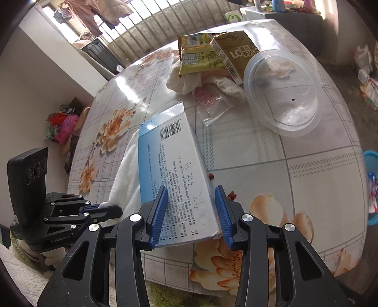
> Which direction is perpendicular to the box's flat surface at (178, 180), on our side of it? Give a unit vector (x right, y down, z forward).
(-0.43, -0.38, -0.81)
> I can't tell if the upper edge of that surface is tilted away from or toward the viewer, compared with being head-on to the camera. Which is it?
away from the viewer
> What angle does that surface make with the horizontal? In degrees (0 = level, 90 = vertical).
2 degrees
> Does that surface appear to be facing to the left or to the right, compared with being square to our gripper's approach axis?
to the left
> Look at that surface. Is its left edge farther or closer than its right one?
farther
